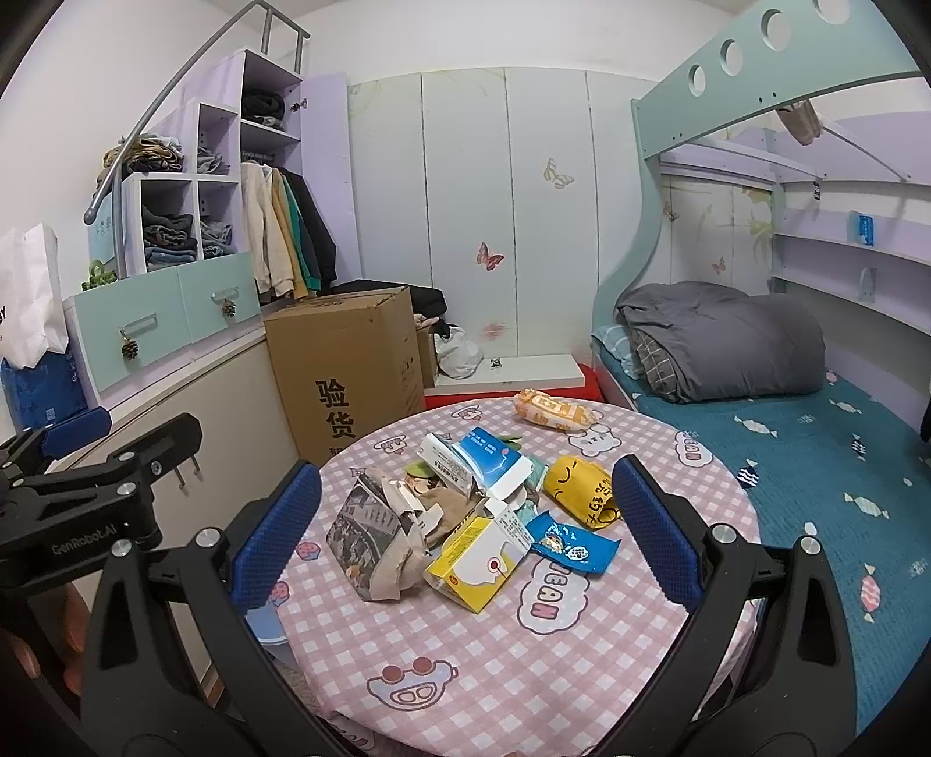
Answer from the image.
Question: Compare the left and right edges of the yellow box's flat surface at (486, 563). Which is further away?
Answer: right

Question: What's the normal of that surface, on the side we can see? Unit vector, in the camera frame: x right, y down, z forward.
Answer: [0.55, -0.31, -0.77]

